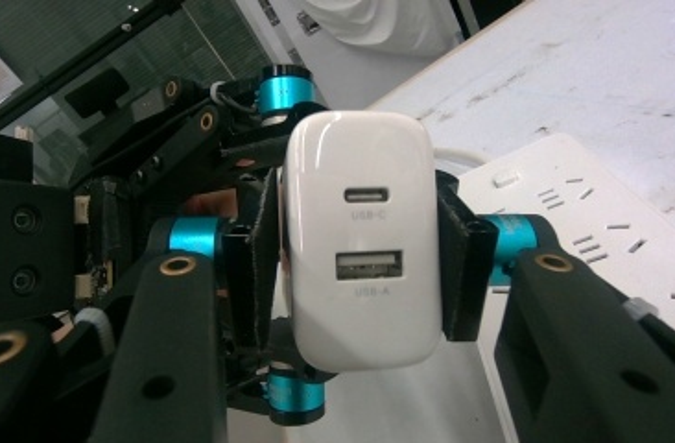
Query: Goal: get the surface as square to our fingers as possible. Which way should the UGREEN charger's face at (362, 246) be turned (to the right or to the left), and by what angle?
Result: Turn it left by 5°.
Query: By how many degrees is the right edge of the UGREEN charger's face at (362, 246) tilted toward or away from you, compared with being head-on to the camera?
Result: Away by 12°.
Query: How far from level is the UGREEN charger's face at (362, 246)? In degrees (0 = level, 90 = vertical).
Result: 66°.
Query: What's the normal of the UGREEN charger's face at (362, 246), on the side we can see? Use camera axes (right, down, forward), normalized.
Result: [0.15, -0.04, -0.99]
